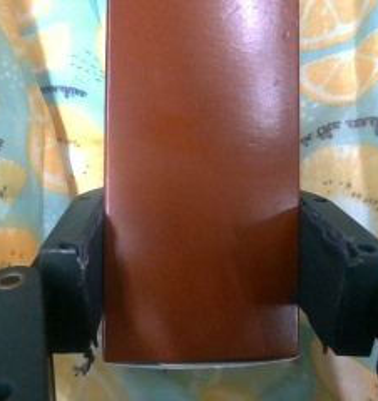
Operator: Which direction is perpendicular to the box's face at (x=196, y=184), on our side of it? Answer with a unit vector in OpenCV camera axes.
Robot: [0.10, -0.05, -0.99]
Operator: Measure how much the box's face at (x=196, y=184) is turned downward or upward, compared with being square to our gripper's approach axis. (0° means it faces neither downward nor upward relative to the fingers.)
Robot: upward by 21 degrees
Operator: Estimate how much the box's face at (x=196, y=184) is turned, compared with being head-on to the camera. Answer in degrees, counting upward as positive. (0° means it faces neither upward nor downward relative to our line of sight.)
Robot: 5
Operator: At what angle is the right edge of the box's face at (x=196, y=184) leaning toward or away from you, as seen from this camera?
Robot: away from me by 7 degrees
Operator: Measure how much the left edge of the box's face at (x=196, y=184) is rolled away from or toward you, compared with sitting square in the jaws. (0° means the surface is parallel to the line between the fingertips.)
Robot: toward me by 1 degree
